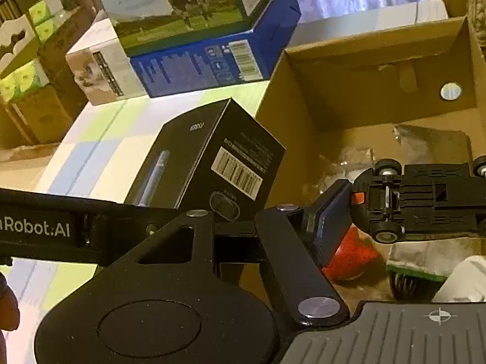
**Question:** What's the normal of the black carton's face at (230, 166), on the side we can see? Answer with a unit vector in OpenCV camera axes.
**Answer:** x=0.54, y=-0.14, z=-0.83

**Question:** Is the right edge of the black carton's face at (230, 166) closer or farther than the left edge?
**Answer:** farther

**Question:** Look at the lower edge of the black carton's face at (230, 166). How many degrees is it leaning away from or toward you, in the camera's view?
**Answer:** 11 degrees toward me

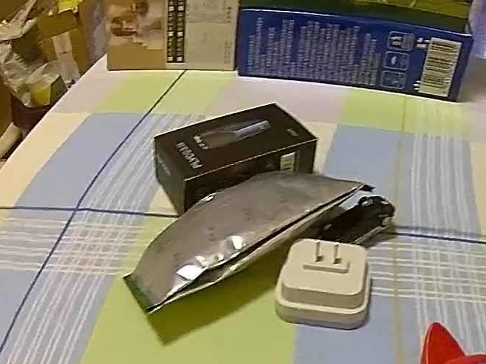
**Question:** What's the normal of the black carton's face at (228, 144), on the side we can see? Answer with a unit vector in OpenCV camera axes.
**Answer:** x=-0.02, y=-0.81, z=-0.59

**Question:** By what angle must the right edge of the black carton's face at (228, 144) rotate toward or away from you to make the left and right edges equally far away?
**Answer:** turn it 3 degrees away from me

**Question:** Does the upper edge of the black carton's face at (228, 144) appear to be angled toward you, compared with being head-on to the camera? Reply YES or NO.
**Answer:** NO

